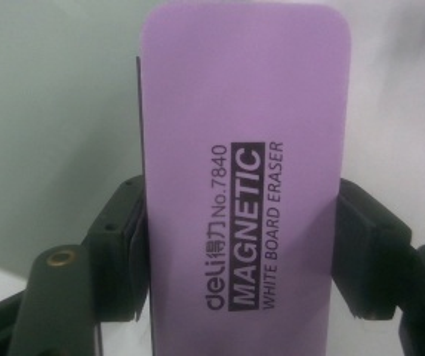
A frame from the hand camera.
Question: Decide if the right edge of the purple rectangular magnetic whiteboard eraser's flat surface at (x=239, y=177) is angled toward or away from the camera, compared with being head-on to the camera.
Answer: Away

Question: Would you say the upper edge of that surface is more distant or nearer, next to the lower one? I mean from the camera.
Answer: Nearer

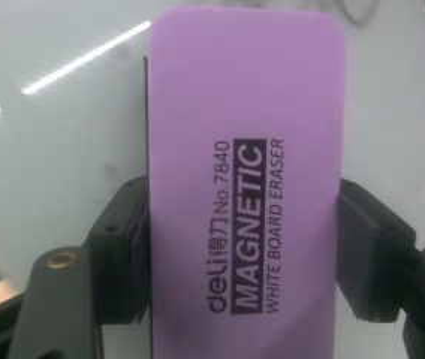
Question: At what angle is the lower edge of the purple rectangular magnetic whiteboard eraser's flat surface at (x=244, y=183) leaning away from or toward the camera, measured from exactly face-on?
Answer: 5 degrees away

